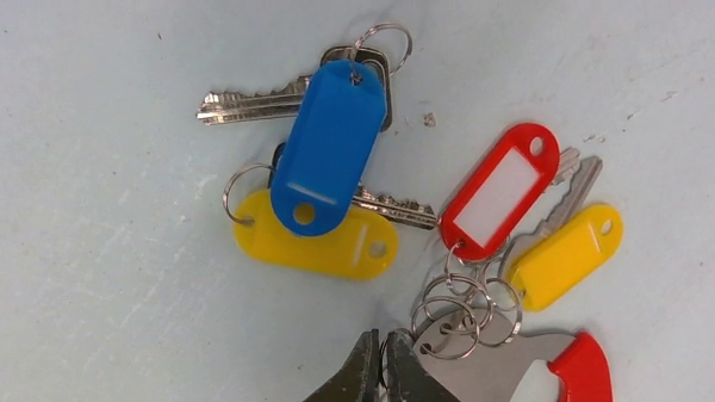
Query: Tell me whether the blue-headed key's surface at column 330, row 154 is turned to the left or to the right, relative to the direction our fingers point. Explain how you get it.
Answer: Normal (right, down, forward): x=0.21, y=0.09, z=-0.97
Fingers: x=0.04, y=-0.65, z=0.76
Result: Right
